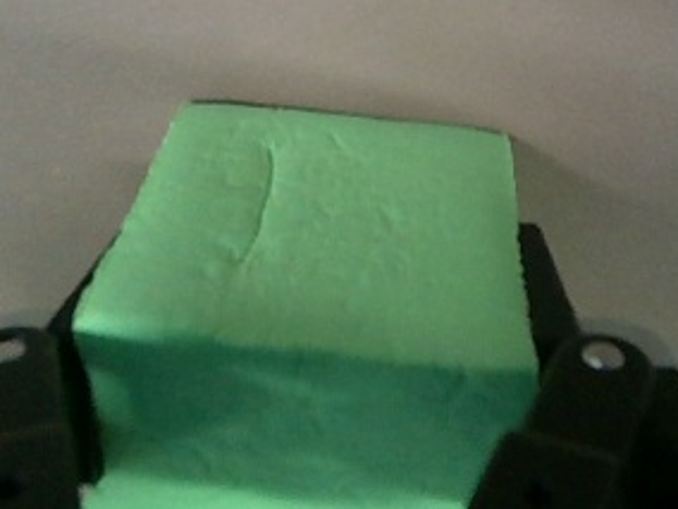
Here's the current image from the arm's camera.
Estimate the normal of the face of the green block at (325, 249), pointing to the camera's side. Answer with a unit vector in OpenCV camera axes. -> x=0.08, y=-0.78, z=-0.62
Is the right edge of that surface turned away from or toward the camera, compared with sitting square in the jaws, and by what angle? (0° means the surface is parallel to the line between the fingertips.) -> 7 degrees away
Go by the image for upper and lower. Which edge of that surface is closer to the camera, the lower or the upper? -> lower
